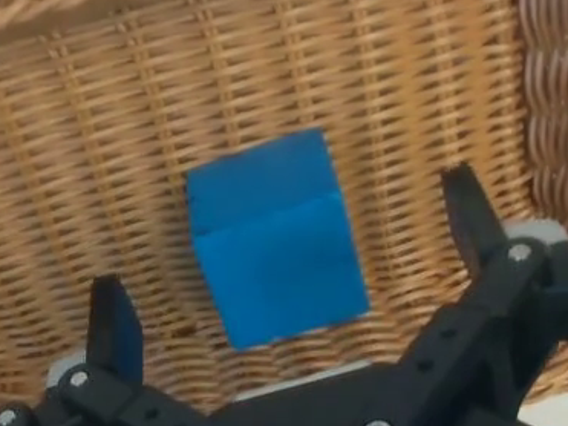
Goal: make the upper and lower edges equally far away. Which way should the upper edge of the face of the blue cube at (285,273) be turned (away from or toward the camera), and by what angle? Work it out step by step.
Normal (right, down, forward): (0.10, 0.47, -0.88)
Result: Turn it away from the camera by 32 degrees.
